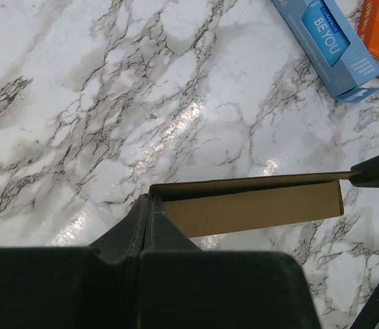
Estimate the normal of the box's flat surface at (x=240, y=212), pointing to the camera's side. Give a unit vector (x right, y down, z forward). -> [0.33, 0.00, -0.94]
